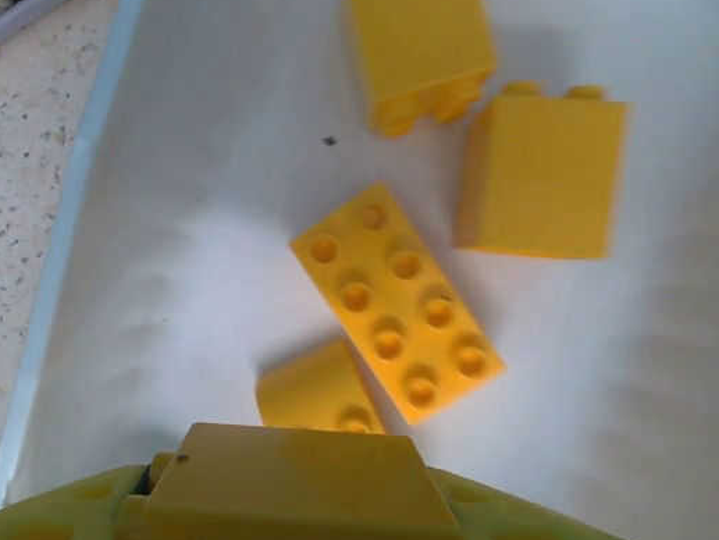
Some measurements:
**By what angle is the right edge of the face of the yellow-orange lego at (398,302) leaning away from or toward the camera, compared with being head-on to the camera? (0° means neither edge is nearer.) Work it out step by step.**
Normal (right, down, forward): [0.01, 0.01, -1.00]
Result: away from the camera by 4 deg

